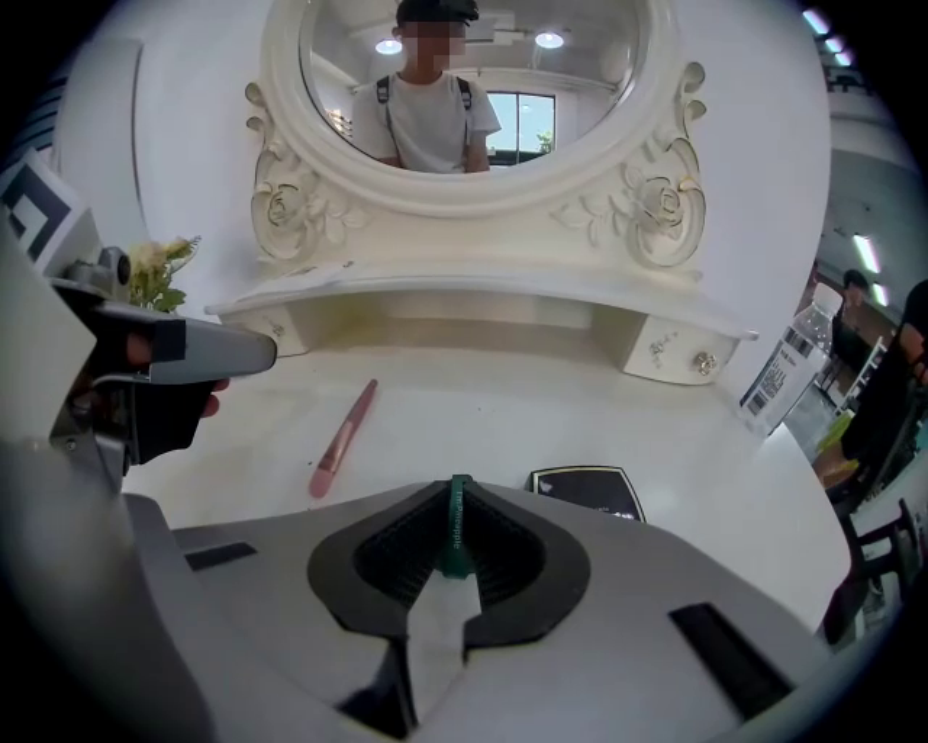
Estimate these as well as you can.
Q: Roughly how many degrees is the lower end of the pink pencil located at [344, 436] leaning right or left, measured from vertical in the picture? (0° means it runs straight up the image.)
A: Left by 29 degrees
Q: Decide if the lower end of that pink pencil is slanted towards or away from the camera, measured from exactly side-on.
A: Towards the camera
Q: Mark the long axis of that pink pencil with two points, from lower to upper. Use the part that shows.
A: [312, 497] and [377, 380]
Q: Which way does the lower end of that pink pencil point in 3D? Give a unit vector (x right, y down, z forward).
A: [-0.16, 0.66, -0.73]
